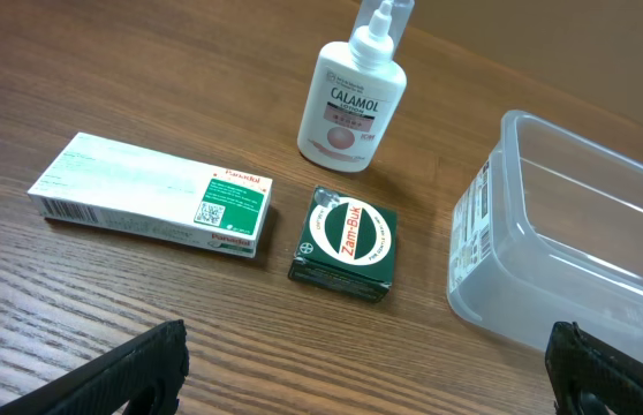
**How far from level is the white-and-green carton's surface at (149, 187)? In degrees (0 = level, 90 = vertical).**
3 degrees

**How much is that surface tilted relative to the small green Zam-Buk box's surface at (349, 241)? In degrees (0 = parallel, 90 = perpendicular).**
5 degrees

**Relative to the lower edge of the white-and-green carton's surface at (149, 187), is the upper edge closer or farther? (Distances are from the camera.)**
farther

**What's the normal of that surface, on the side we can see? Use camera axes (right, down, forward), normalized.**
x=0.18, y=-0.59, z=-0.78

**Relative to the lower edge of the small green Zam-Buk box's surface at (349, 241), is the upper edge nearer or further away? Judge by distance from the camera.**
further away

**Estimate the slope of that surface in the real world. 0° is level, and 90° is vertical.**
2 degrees

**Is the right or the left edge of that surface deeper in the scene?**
right

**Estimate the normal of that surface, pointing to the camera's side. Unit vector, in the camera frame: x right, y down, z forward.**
x=0.24, y=-0.63, z=-0.74

